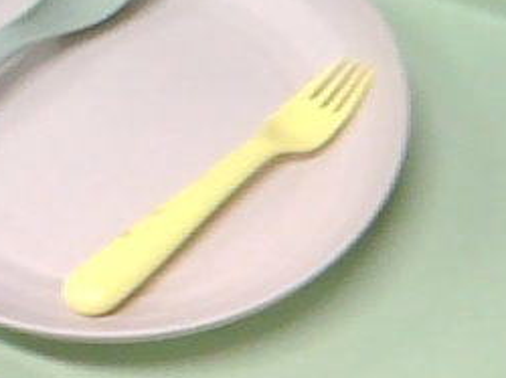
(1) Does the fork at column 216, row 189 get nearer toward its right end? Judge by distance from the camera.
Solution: no
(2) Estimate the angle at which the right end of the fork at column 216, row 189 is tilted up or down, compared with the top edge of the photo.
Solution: up by 39°
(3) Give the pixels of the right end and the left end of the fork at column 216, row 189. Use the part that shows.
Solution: column 369, row 67 and column 69, row 306
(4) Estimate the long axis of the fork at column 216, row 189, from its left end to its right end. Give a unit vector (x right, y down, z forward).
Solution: (0.67, -0.54, 0.50)
